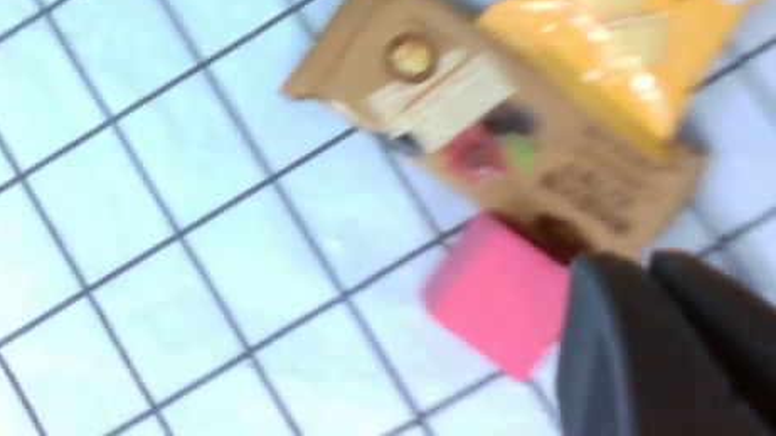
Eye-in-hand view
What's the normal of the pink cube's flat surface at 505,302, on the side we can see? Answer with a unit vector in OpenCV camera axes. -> x=0.03, y=0.15, z=-0.99
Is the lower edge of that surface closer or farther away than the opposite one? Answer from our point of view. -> Farther away
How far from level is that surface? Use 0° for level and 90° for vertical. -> 2°
